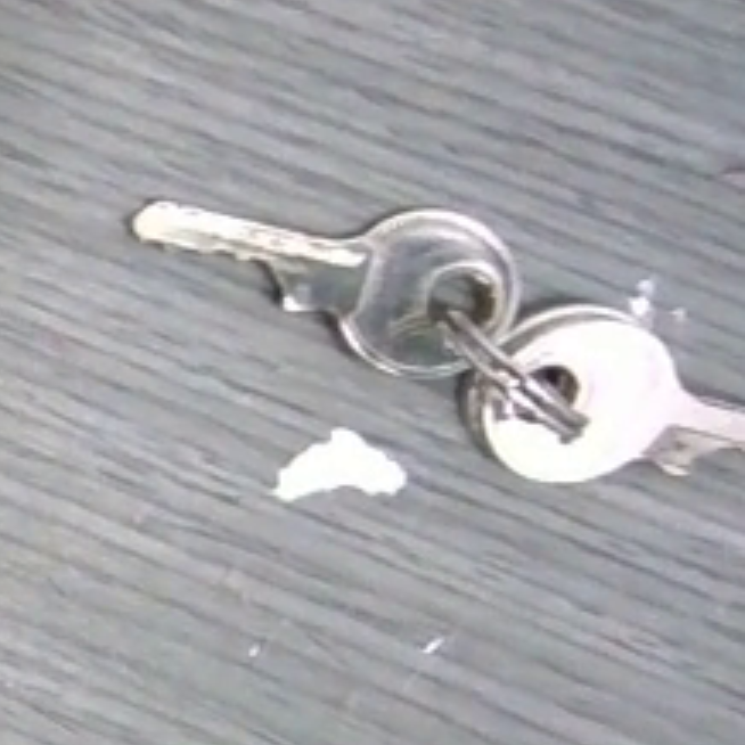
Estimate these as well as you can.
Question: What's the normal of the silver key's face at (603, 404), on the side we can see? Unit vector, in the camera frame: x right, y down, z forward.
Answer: x=0.52, y=0.16, z=-0.84

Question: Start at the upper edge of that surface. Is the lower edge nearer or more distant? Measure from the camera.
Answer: More distant.

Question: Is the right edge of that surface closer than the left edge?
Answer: No.

